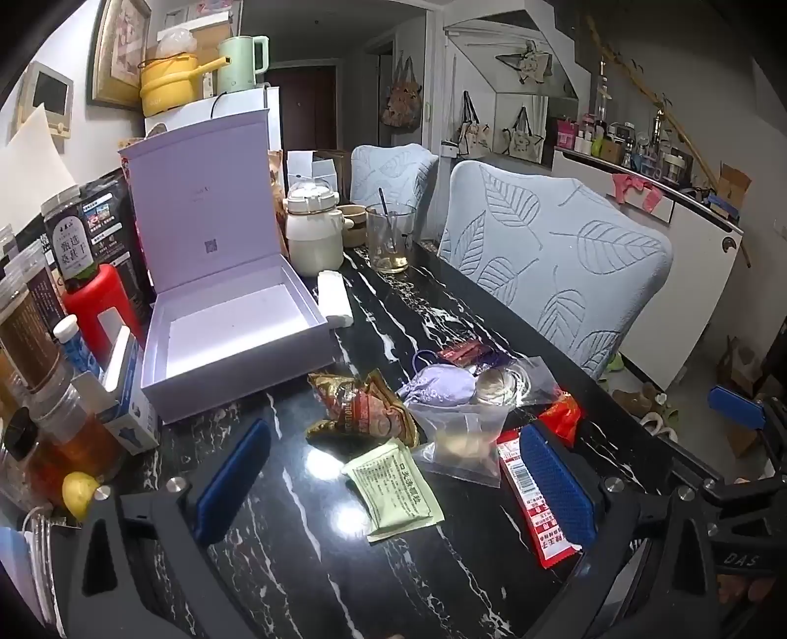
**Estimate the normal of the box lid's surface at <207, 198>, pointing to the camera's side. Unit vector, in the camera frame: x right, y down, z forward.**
(0.52, 0.39, -0.76)

